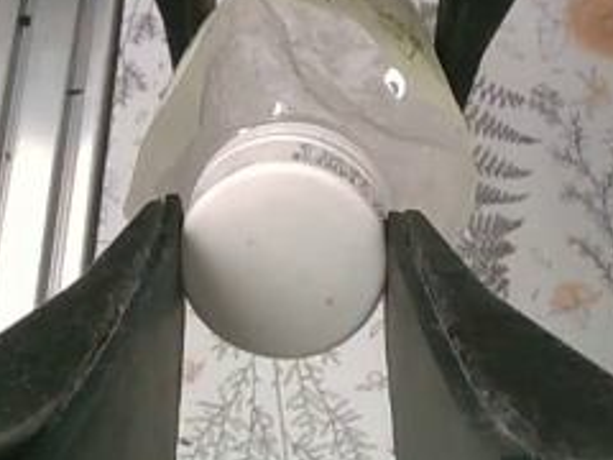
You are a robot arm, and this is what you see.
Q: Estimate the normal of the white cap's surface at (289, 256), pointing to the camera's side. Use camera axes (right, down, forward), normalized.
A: (0.00, 0.30, -0.95)
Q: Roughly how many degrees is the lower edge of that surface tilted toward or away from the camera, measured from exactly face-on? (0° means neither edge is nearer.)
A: Away by 19 deg.
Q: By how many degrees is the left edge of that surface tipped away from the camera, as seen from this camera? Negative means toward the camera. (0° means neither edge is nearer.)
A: 1
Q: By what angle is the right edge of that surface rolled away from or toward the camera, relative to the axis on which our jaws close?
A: 0 deg.
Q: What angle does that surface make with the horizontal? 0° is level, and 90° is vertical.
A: 37 deg.
